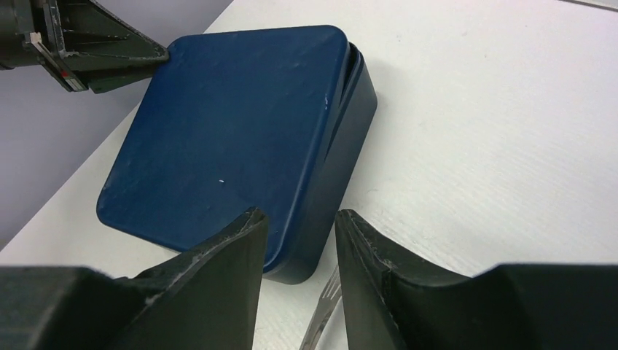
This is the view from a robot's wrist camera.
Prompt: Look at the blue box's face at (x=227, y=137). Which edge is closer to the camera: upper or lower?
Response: Lower.

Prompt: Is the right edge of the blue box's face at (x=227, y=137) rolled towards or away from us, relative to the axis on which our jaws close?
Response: Towards.

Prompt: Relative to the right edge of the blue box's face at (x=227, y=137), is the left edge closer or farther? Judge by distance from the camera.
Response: Farther.

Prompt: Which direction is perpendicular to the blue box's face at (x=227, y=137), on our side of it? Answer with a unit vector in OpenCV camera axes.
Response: x=-0.34, y=-0.33, z=-0.88

